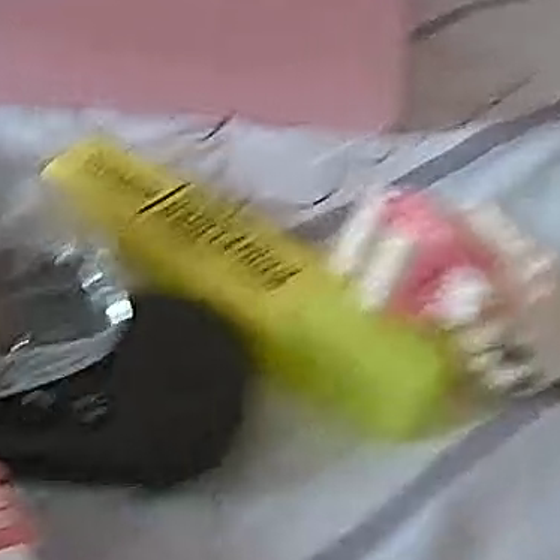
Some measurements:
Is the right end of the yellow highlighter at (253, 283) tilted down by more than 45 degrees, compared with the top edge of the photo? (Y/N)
N
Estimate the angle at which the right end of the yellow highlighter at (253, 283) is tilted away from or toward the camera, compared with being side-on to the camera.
32 degrees toward the camera
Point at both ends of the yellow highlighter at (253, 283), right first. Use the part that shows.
(441, 425) and (57, 151)
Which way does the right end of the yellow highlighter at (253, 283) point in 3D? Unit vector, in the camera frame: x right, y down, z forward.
[0.72, 0.49, -0.48]
